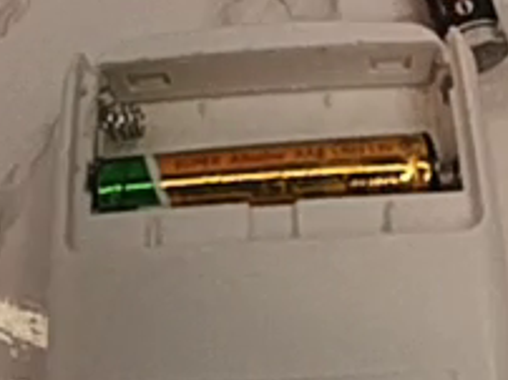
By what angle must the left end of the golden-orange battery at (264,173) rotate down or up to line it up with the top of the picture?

turn it 4° up

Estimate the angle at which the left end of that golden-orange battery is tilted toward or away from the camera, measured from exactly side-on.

2° away

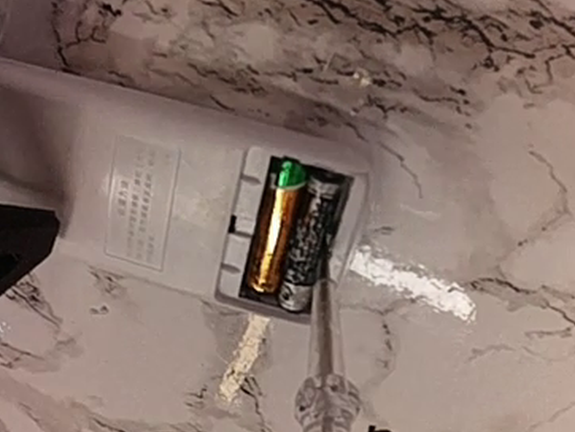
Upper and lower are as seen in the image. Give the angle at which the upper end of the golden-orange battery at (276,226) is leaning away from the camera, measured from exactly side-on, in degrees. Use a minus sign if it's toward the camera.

-29

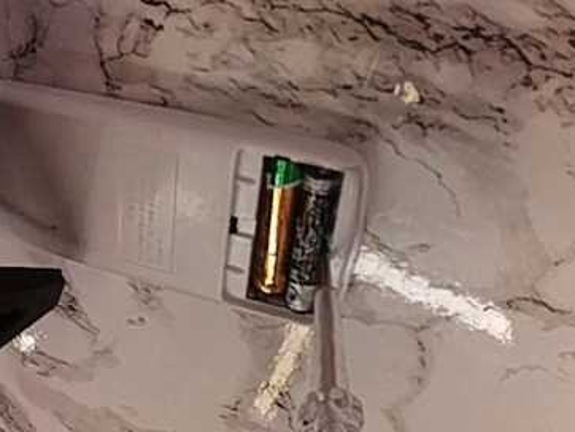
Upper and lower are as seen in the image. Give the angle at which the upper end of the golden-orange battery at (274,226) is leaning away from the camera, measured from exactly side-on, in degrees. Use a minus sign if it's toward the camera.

-28

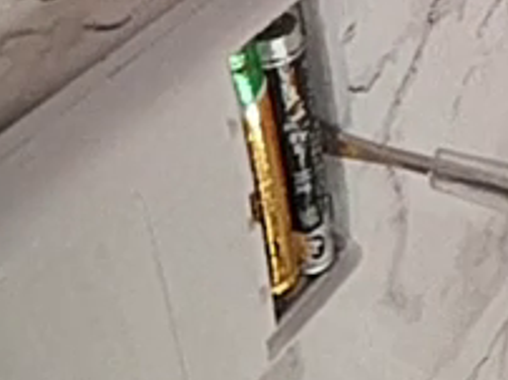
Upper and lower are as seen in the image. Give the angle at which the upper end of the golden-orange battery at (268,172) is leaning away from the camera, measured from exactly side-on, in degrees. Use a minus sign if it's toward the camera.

-37

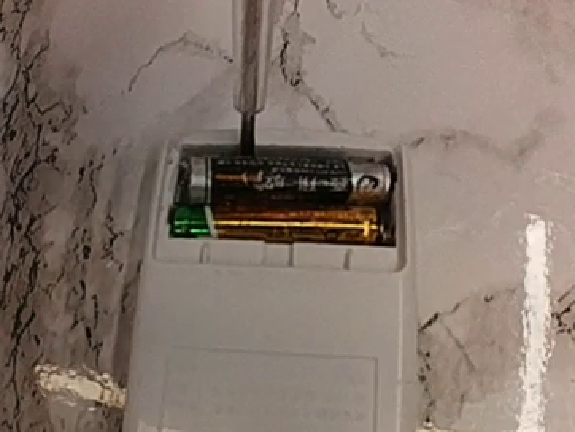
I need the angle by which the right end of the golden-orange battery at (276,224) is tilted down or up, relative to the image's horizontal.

2° down

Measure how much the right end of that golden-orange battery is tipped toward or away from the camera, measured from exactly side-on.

0°

